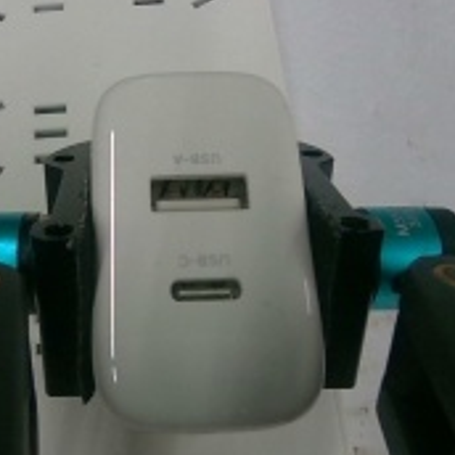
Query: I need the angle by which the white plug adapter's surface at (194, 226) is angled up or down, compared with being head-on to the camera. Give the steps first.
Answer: Normal (right, down, forward): x=0.10, y=-0.32, z=-0.94
Result: 19 degrees up
